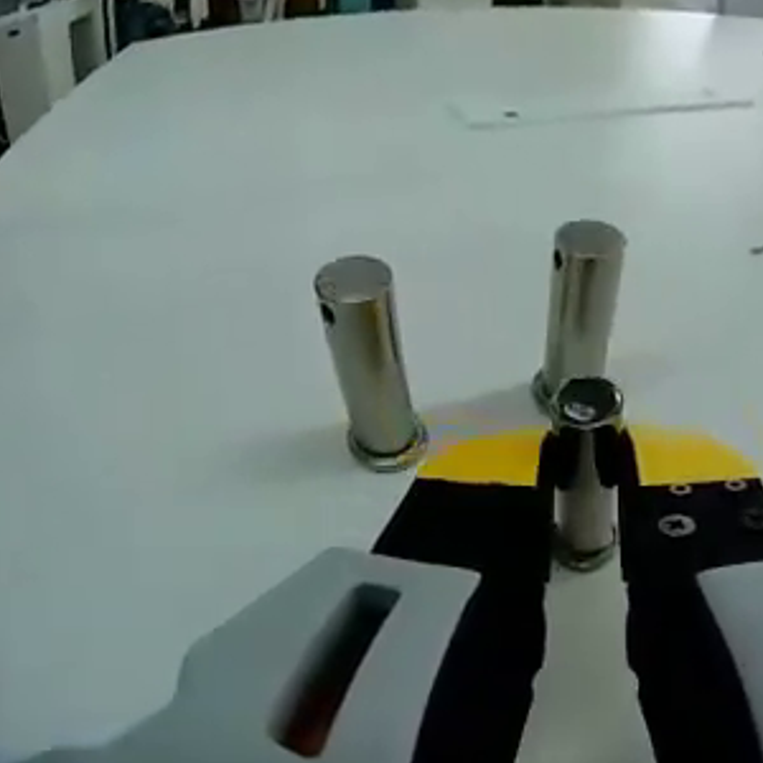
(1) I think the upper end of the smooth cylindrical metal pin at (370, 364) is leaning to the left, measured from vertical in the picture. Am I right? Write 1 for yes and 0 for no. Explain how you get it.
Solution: Ends: upper (351, 256); lower (396, 470)
Result: 1
